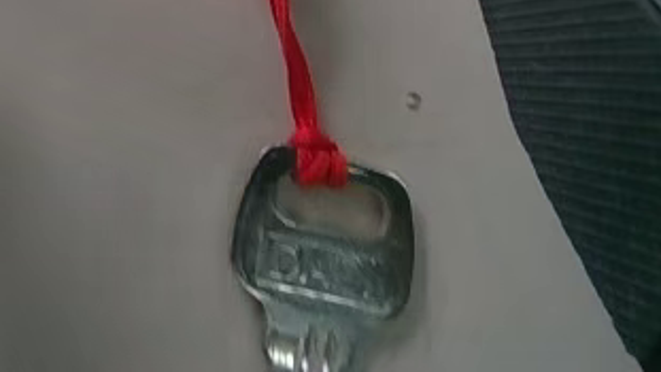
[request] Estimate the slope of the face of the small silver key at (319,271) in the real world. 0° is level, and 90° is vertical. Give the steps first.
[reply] Normal (right, down, forward): x=0.30, y=-0.06, z=-0.95
Up: x=0.33, y=-0.04, z=-0.94
Result: 2 degrees.
